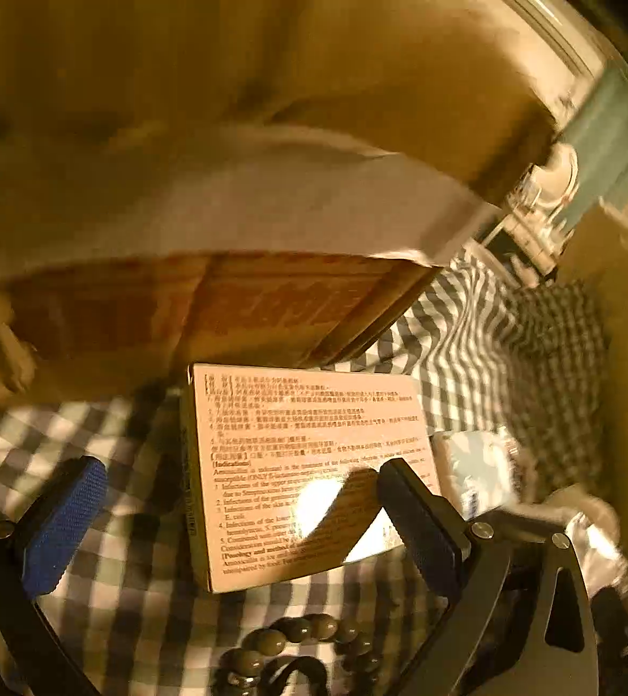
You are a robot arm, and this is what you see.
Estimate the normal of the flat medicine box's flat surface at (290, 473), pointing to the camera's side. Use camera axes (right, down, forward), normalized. [0.50, -0.42, -0.76]
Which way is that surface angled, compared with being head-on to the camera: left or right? Right
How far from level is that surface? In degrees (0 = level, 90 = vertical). 4 deg
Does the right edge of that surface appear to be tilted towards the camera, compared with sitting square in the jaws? No
